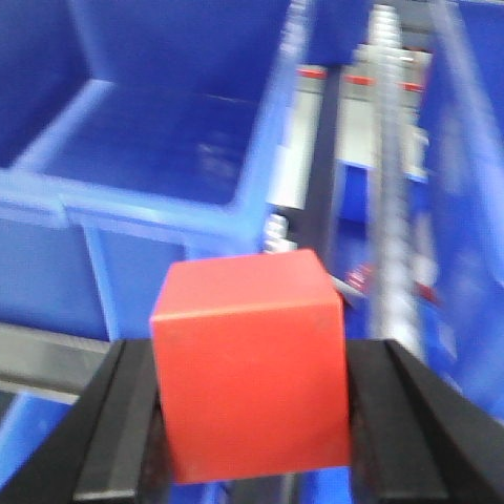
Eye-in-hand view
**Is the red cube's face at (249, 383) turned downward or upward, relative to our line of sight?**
down

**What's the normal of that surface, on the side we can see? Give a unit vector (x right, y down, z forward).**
[0.05, 0.44, -0.90]

